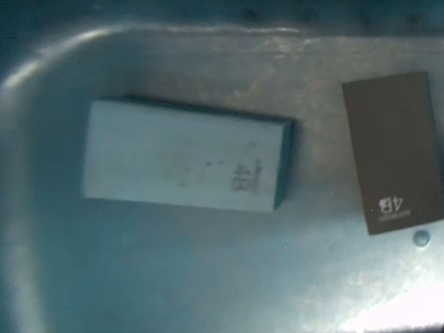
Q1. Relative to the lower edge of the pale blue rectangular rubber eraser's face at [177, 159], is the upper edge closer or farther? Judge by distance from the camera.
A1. closer

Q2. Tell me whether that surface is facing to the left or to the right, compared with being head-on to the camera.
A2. to the left

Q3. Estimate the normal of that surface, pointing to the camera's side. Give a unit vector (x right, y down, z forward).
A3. x=-0.42, y=0.22, z=-0.88

